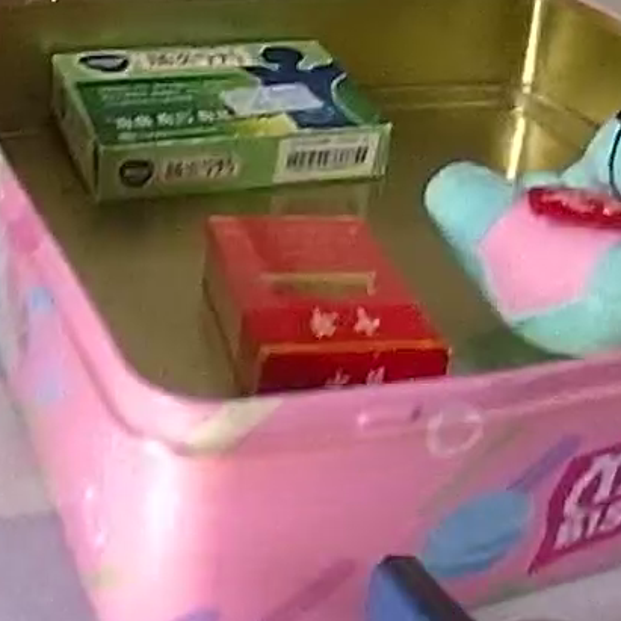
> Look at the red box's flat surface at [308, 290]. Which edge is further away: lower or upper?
Upper.
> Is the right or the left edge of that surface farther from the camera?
Right.
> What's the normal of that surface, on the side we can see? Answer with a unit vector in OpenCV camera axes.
x=0.11, y=-0.85, z=-0.51
